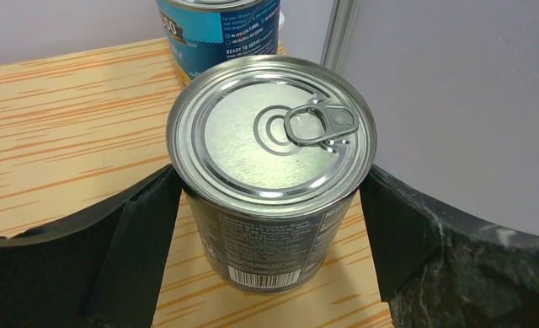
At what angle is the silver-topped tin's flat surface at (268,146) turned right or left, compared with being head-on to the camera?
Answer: right by 1°
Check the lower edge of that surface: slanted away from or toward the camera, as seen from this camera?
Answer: toward
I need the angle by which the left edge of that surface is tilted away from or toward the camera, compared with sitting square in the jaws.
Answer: toward by 2°
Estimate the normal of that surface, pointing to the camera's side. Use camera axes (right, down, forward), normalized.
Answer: [0.01, -0.52, -0.85]
